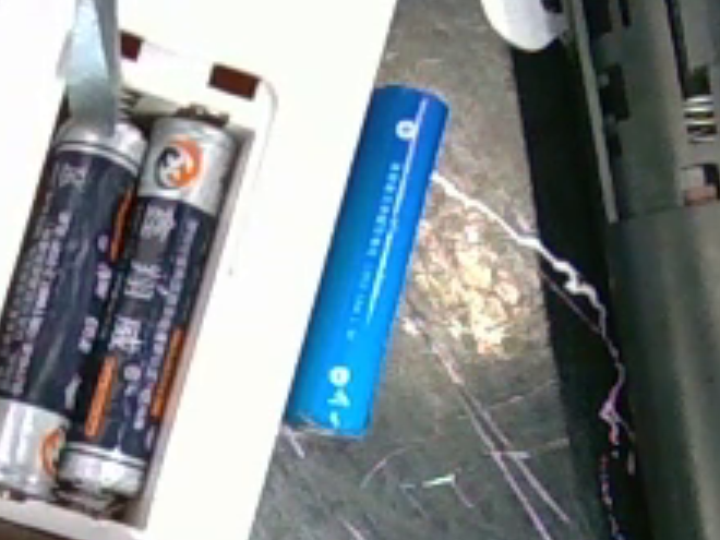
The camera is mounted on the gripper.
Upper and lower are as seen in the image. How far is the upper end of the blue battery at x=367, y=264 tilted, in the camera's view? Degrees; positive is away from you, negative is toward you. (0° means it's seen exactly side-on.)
12
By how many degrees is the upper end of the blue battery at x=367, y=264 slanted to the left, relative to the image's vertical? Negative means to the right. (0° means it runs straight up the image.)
-15
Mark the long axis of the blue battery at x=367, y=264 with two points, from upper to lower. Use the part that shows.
x=414, y=88 and x=322, y=432
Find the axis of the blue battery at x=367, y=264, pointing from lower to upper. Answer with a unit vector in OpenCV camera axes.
[0.24, -0.95, 0.20]
